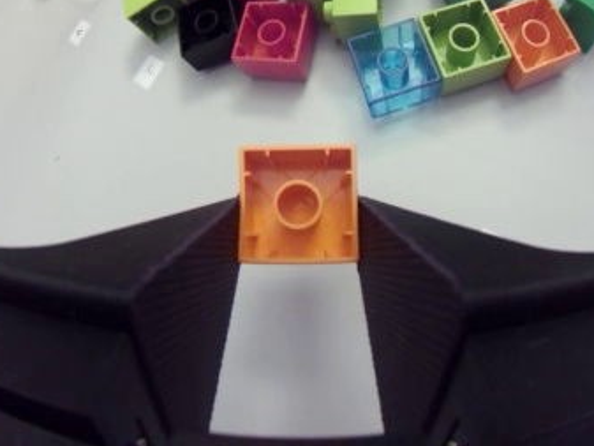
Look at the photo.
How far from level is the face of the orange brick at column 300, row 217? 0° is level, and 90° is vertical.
14 degrees
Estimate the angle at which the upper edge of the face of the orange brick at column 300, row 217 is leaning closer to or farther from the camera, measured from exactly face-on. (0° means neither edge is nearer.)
2 degrees farther
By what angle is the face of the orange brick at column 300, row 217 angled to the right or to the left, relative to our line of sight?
1 degree left
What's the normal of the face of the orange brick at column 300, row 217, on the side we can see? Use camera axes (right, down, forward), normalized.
(-0.02, -0.03, -1.00)
